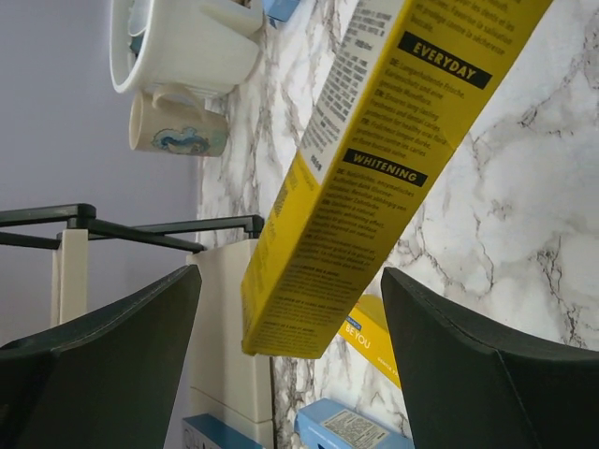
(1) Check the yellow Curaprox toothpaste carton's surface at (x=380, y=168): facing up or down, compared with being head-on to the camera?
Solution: Down.
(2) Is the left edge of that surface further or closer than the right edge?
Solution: Closer.
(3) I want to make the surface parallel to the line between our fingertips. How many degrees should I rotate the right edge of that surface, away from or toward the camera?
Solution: Turn it 8 degrees toward the camera.
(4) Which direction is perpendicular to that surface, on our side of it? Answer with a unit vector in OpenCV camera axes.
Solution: [0.14, 0.55, -0.83]
